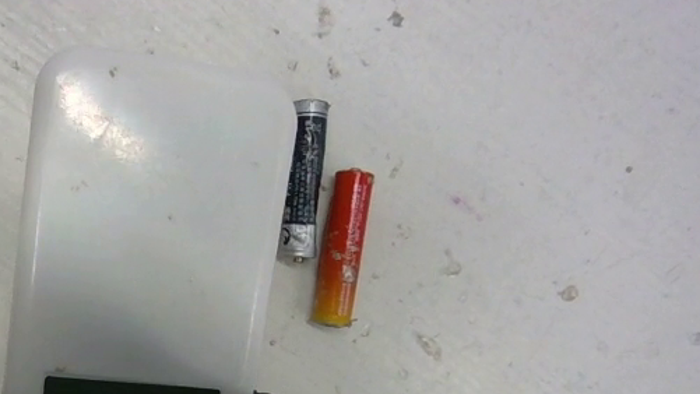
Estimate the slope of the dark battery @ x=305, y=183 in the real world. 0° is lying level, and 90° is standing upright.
1 degree
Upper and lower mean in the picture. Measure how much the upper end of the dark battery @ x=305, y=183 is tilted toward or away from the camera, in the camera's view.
away from the camera by 8 degrees
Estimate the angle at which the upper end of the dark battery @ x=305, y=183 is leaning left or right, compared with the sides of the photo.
right by 7 degrees
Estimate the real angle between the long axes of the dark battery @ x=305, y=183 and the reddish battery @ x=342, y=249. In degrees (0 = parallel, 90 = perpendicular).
2 degrees
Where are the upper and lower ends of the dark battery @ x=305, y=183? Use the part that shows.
x=316, y=99 and x=294, y=261
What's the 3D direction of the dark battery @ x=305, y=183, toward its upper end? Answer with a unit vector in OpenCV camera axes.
[0.10, -0.99, 0.12]
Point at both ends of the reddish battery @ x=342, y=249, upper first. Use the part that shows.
x=353, y=169 and x=332, y=325
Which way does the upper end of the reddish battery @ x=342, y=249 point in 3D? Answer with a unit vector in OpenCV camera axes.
[0.10, -0.98, 0.15]
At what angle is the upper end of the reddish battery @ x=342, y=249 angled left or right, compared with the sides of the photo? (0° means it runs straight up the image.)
right by 8 degrees
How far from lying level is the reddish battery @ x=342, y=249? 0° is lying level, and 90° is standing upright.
1 degree
